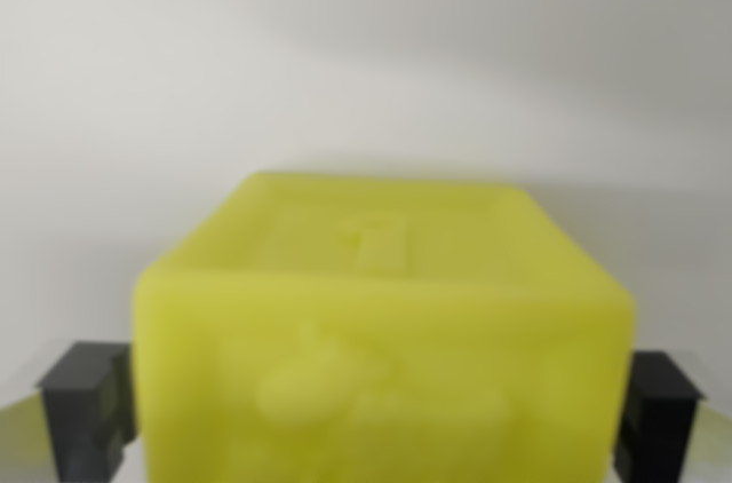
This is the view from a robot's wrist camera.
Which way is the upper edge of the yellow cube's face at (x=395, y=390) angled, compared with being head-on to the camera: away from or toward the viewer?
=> Toward the viewer
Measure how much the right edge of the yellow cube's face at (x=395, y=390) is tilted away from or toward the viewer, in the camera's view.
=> Away from the viewer by 3 deg
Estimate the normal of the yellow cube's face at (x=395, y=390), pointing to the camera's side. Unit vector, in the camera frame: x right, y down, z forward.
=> (0.00, 0.30, -0.96)
